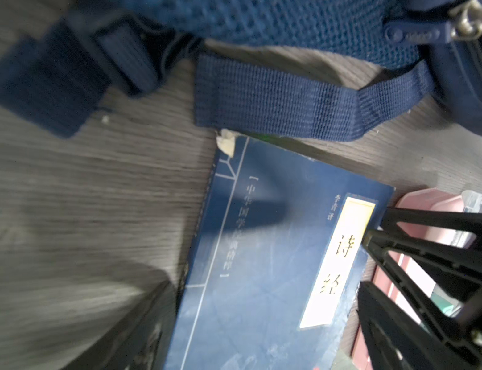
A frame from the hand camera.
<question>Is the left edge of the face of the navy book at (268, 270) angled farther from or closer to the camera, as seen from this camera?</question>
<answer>Closer.</answer>
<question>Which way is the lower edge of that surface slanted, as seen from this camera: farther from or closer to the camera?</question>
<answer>Farther.</answer>
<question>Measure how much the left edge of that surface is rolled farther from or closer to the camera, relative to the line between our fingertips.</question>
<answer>27° closer.</answer>
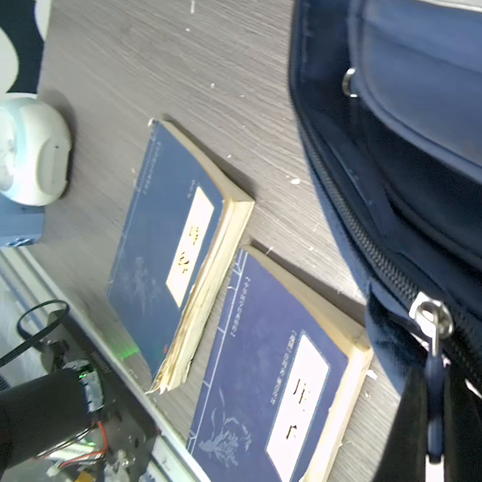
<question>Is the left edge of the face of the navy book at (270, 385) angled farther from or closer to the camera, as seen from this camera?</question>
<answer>Farther.</answer>
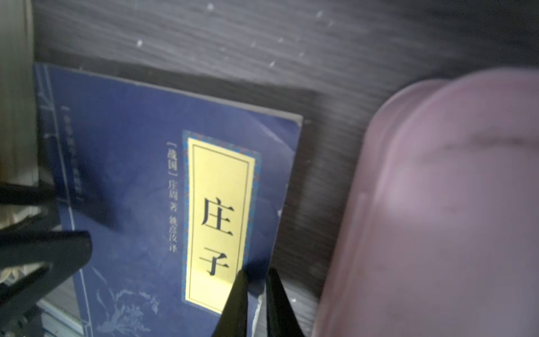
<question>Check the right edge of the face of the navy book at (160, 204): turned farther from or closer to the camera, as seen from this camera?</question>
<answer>Closer.</answer>
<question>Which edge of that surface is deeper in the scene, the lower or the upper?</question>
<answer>Lower.</answer>
